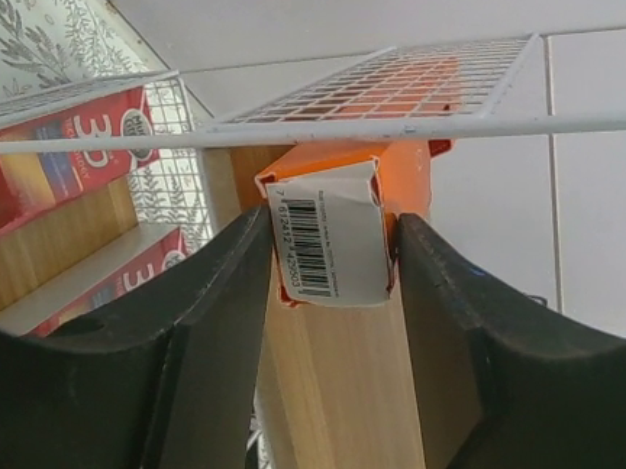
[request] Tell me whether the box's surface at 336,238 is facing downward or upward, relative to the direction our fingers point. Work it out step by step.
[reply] Normal (right, down, forward): x=-0.31, y=0.52, z=-0.79
Fingers: x=0.03, y=-0.85, z=0.53
Result: Upward
